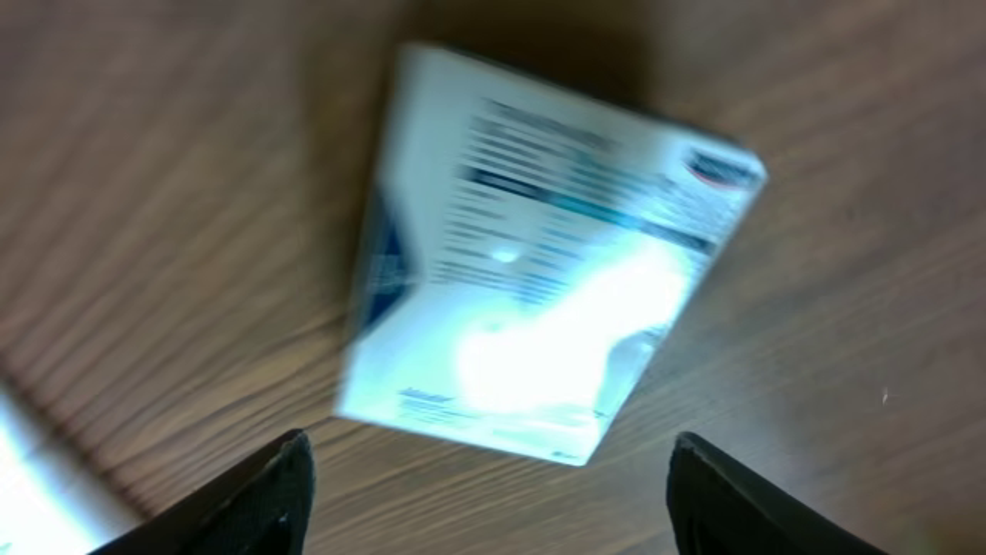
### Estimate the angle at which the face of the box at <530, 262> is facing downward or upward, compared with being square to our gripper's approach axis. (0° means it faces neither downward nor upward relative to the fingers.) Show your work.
Normal (right, down, forward): [0.01, 0.50, -0.87]
Fingers: [0.00, -0.42, 0.91]
Result: Down by 5°.

